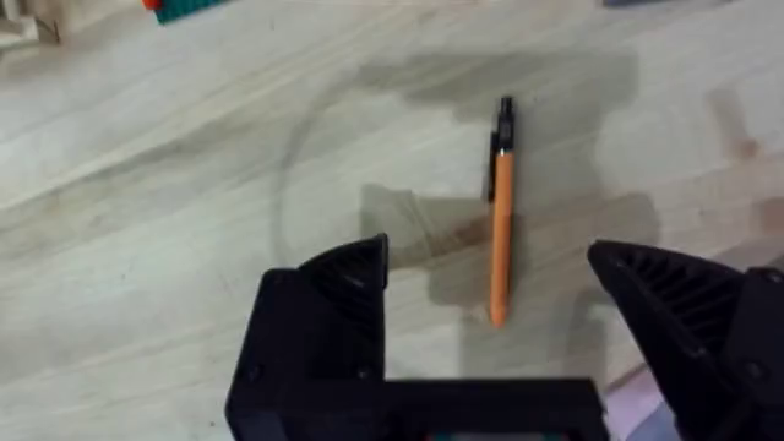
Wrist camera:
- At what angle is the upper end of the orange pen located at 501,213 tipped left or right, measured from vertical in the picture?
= right by 2°
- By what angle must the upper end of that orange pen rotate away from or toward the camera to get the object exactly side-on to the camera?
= turn it away from the camera by 8°
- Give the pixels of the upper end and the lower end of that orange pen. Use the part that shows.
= 505,97 and 498,327
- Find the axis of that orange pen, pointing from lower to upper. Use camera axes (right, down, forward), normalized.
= [-0.01, -0.99, -0.15]
